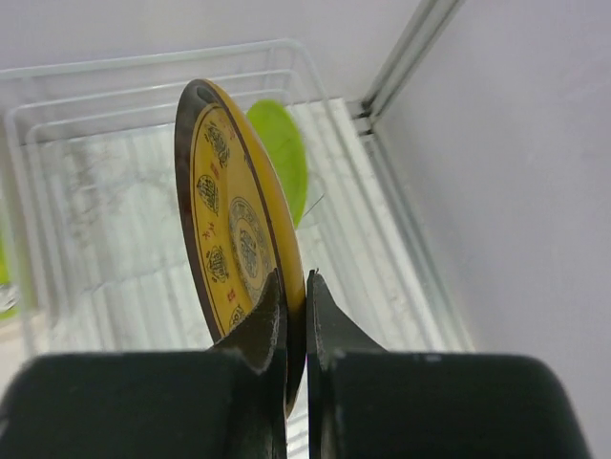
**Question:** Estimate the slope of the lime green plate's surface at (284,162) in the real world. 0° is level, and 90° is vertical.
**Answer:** 71°

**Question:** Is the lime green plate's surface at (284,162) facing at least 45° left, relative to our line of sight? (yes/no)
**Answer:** Yes

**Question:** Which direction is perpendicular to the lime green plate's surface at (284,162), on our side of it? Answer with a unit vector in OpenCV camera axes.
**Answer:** [-0.82, -0.01, -0.57]

